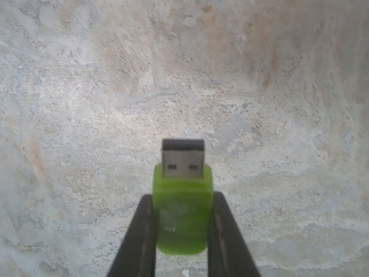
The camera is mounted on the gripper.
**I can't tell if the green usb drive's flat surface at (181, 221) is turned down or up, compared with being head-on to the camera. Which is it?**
Down

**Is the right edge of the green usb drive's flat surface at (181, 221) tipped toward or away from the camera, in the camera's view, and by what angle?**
1 deg away from the camera

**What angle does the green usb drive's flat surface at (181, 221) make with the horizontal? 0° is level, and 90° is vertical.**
8 deg

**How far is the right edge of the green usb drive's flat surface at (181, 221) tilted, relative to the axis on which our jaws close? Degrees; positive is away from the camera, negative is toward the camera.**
1

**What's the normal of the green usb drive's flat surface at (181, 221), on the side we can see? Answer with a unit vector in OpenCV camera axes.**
x=0.03, y=0.55, z=-0.83

